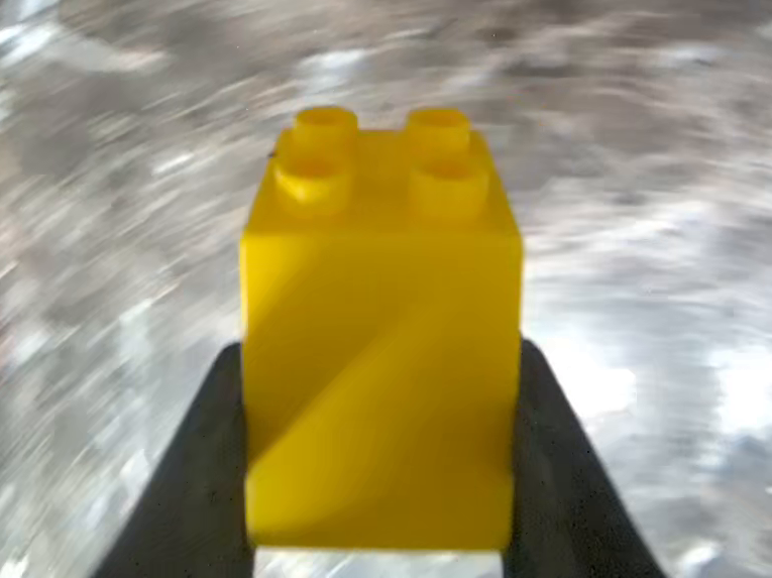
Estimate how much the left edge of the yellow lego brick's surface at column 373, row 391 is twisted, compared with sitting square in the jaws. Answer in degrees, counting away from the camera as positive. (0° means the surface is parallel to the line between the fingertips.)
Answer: 1
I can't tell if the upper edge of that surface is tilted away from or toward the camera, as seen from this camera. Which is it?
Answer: Toward
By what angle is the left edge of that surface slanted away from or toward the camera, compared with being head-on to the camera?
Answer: Away by 2°
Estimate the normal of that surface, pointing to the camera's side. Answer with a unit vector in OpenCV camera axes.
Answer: [0.00, 0.52, -0.85]
